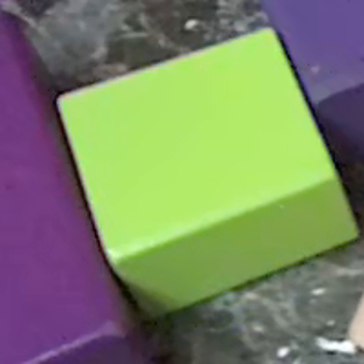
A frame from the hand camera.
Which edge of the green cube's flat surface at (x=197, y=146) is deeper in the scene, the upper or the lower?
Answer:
The upper edge
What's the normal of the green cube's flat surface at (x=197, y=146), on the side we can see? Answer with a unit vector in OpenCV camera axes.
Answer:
(-0.32, -0.58, -0.75)
